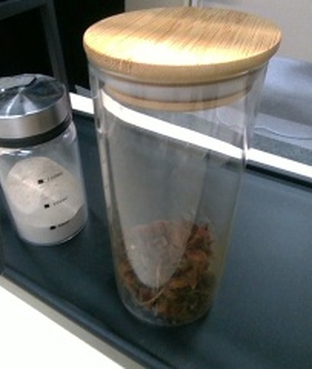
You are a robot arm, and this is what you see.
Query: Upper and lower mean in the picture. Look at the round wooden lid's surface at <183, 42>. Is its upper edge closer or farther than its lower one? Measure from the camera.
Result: farther
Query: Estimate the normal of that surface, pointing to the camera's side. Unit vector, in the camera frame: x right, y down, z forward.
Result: x=0.02, y=-0.75, z=-0.66
